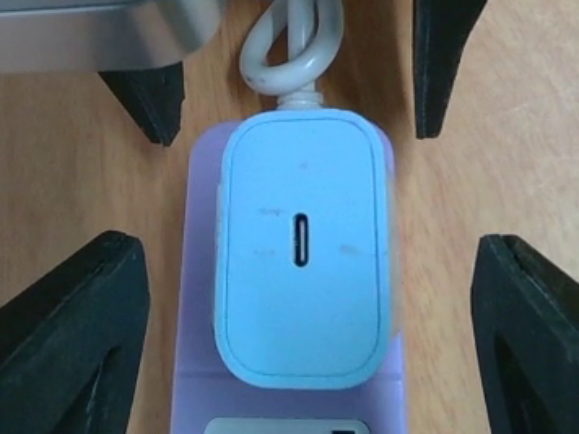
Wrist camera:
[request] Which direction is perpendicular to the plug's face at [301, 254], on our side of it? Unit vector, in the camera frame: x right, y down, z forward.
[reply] x=-0.19, y=-0.10, z=-0.98
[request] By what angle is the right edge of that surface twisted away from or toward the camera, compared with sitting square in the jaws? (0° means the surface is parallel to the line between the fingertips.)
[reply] toward by 9 deg
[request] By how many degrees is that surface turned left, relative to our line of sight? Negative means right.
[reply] 10
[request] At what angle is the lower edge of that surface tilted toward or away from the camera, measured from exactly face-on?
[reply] toward by 3 deg
